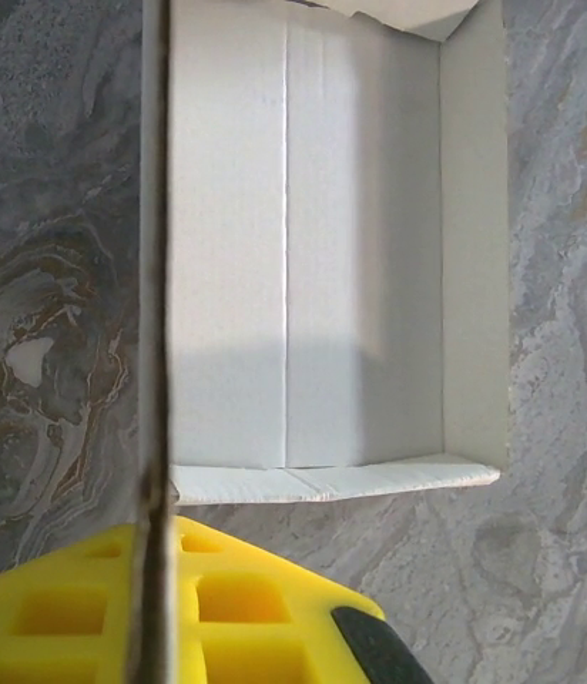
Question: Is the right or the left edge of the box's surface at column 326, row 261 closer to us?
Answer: left

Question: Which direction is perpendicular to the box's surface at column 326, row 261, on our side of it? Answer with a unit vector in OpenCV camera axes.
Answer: (0.41, -0.05, -0.91)

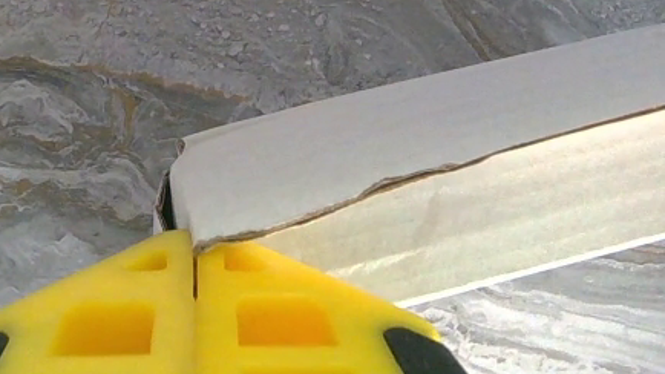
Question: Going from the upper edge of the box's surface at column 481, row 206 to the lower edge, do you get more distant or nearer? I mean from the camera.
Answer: more distant

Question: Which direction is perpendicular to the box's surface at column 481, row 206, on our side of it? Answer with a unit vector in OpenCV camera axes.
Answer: (0.42, 0.44, -0.79)

